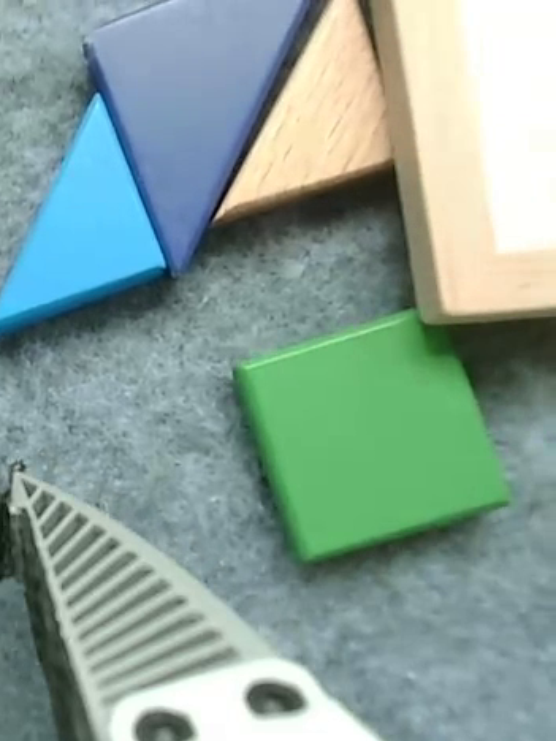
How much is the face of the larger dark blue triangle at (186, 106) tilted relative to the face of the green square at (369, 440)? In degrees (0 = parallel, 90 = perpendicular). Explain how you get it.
Normal (right, down, forward): [0.21, -0.05, -0.98]
Other normal: [0.24, -0.10, -0.97]
Result: 4°

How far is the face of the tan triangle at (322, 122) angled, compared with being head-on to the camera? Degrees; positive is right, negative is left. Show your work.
Normal (right, down, forward): [0.23, -0.06, -0.97]
Result: 17

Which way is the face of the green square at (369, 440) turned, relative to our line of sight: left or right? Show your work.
Normal (right, down, forward): [0.24, -0.10, -0.97]
Result: right

